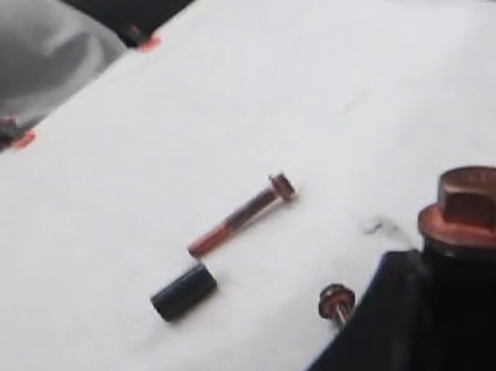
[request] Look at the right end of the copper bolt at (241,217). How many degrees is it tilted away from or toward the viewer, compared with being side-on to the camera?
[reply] away by 1°
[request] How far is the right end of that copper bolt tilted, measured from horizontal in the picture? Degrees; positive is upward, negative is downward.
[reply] 38
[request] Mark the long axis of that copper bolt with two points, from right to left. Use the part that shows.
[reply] (288,180) and (191,256)
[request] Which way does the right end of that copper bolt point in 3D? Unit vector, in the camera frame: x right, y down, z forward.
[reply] (0.78, -0.62, 0.04)
